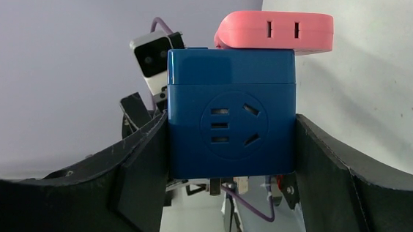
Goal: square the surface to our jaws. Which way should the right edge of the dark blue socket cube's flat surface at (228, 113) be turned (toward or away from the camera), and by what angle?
Turn it 6° toward the camera.
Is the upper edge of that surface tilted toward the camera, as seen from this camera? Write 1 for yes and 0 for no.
1
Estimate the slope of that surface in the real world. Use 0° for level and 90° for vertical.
83°.
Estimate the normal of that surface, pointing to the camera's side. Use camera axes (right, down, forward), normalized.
[0.01, 0.19, -0.98]
